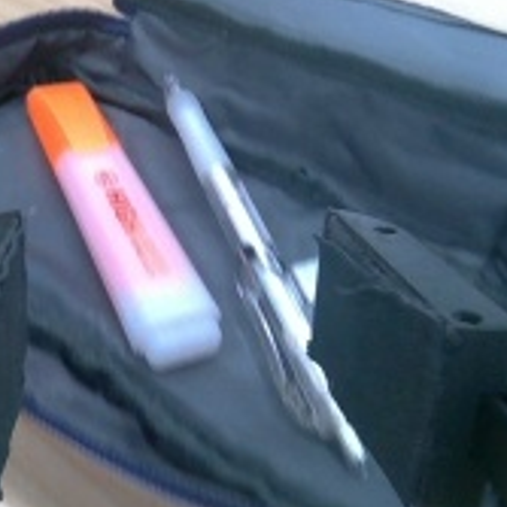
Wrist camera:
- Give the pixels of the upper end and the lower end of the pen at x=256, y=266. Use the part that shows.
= x=174, y=74 and x=344, y=475
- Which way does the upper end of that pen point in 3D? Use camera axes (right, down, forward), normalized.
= [-0.34, -0.82, 0.47]
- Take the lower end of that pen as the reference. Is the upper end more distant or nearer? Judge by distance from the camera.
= more distant
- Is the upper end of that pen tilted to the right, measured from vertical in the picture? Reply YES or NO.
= NO
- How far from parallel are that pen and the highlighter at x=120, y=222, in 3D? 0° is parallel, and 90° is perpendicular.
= 10 degrees
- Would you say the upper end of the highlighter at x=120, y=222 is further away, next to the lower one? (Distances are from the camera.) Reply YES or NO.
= YES
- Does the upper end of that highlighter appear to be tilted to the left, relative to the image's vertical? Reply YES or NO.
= YES
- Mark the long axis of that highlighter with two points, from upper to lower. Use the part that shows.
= x=50, y=80 and x=190, y=364
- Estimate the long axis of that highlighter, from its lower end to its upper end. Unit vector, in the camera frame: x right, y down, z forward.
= [-0.45, -0.71, 0.54]
